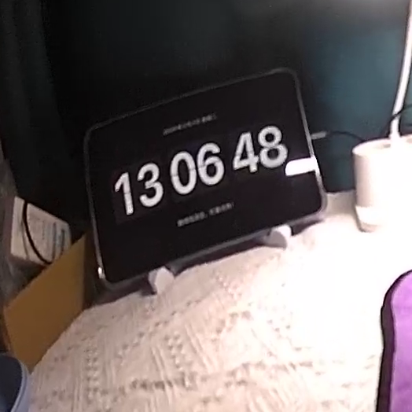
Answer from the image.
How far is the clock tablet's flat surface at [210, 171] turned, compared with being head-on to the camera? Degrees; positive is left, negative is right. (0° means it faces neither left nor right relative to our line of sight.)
7

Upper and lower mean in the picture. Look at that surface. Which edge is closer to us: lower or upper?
lower

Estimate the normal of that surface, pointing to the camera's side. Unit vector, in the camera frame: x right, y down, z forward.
[-0.13, -0.27, -0.95]

